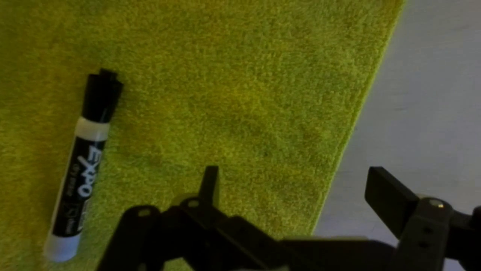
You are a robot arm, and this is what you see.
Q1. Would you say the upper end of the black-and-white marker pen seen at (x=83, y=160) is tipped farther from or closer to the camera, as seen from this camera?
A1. Closer.

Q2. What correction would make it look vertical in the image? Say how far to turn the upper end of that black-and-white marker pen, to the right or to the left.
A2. Turn it 15° left.

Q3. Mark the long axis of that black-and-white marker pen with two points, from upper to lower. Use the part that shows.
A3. (x=108, y=70) and (x=55, y=261)

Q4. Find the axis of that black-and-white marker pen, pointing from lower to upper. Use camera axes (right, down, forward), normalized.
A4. (0.34, -0.93, -0.15)

